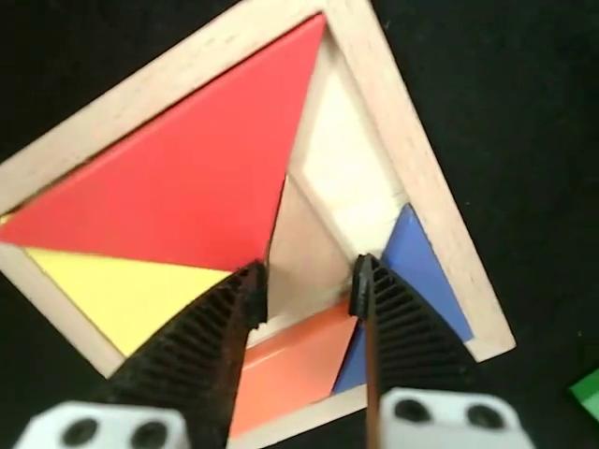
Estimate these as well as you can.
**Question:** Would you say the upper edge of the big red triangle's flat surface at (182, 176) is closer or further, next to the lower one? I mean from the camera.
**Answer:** Closer

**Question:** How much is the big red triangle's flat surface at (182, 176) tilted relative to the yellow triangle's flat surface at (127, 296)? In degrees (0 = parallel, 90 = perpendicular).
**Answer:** 4°

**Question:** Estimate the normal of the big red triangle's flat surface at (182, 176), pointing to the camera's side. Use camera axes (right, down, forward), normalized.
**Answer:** [0.08, 0.48, -0.87]

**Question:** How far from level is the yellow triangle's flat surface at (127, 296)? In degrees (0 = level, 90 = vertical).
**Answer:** 1°

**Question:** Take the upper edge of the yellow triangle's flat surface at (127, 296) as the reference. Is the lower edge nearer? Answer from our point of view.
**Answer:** No

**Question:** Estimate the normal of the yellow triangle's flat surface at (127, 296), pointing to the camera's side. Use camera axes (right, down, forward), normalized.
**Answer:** [0.03, 0.44, -0.90]

